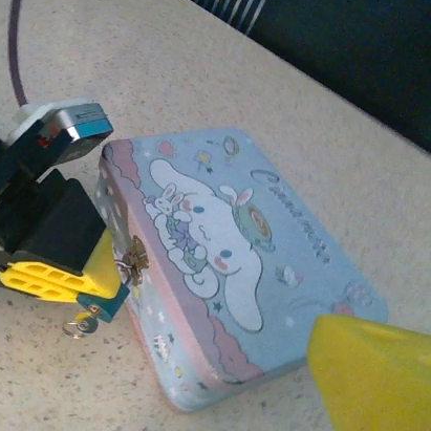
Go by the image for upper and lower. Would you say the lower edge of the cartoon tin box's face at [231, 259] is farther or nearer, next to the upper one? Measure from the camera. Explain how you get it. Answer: Normal (right, down, forward): x=0.37, y=-0.60, z=-0.71
Result: Nearer.
